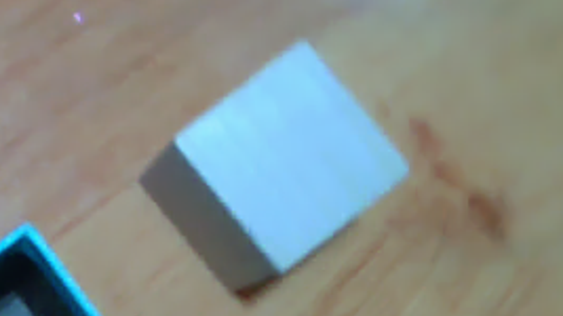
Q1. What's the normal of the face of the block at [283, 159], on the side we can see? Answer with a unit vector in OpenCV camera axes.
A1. (0.33, -0.26, -0.91)

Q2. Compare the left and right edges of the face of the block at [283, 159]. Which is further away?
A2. right

